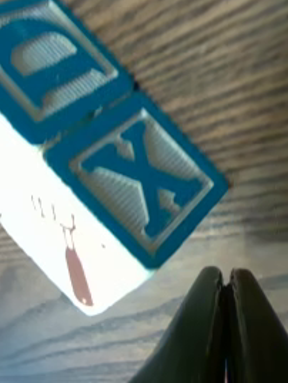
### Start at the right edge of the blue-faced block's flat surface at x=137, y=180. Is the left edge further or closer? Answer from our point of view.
Closer.

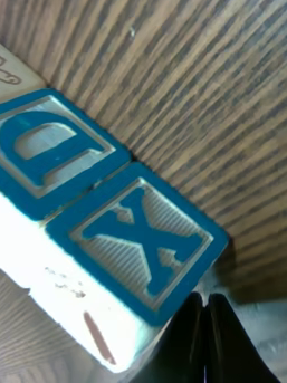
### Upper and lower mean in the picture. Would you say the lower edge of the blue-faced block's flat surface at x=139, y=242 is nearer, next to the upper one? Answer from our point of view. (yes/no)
Yes.

